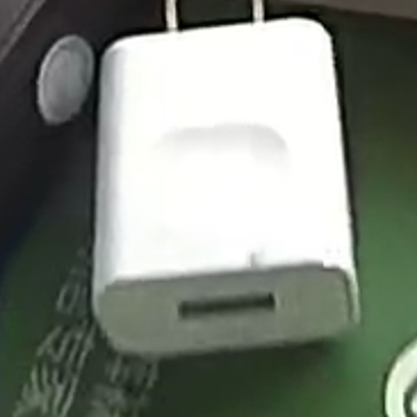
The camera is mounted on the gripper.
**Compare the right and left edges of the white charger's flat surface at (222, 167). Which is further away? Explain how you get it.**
Normal (right, down, forward): x=-0.13, y=-0.53, z=-0.84
Result: left

